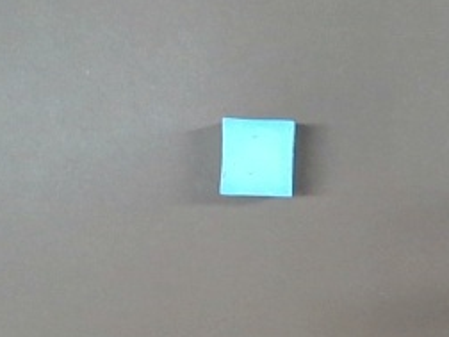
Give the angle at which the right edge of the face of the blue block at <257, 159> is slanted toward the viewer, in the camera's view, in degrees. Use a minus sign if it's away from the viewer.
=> 0
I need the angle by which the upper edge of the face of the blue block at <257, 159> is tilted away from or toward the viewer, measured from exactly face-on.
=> 0 deg
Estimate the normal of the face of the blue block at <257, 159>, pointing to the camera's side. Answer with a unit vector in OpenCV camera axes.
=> x=-0.05, y=0.02, z=-1.00
